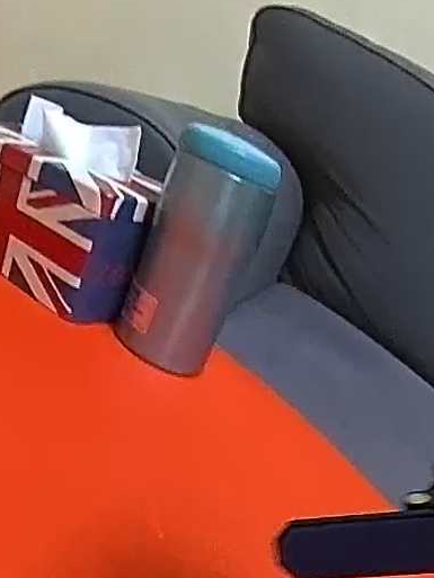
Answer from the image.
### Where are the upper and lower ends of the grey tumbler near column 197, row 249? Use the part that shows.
column 237, row 136 and column 150, row 362

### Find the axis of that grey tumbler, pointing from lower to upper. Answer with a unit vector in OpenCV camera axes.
x=0.42, y=-0.86, z=-0.27

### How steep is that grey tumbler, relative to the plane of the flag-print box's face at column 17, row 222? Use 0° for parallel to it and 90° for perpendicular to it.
1°.

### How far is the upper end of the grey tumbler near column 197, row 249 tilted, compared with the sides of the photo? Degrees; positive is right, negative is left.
21

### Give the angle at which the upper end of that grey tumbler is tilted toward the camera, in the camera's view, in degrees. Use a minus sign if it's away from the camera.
14

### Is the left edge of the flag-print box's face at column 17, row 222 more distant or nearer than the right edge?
More distant.

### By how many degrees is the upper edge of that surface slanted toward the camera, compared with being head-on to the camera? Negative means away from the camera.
2

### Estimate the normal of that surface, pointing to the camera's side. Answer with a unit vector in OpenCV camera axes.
x=-0.53, y=0.03, z=-0.85

